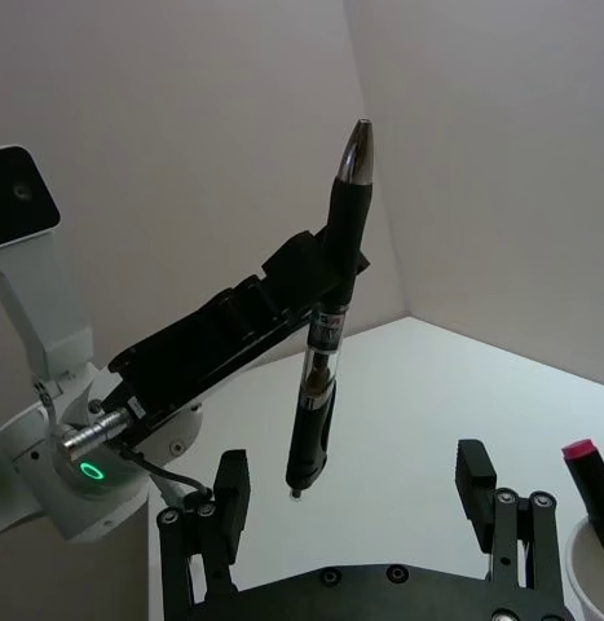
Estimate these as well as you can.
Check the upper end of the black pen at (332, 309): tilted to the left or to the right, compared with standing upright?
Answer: Right
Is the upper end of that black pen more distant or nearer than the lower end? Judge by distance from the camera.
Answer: Nearer
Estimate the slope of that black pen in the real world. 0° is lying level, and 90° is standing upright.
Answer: 64 deg
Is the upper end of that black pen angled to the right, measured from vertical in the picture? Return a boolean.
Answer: True
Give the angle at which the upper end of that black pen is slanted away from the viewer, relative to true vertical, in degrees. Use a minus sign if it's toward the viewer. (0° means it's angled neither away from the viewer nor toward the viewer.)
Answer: -16
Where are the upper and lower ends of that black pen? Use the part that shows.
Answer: (365, 119) and (299, 499)
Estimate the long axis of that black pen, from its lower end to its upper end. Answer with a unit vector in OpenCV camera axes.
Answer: (0.12, -0.86, -0.50)
